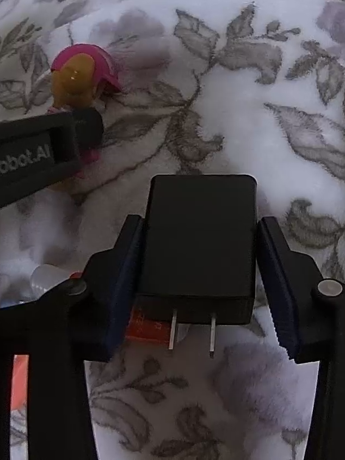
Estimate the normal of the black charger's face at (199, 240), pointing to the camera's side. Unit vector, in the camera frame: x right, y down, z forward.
x=-0.10, y=-0.55, z=-0.83
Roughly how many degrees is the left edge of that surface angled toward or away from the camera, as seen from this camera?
away by 3°
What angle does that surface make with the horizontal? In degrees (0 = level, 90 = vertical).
23°
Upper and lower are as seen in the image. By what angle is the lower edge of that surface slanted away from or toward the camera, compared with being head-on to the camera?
toward by 31°
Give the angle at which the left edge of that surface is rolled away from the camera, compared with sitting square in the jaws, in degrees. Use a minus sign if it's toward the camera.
3
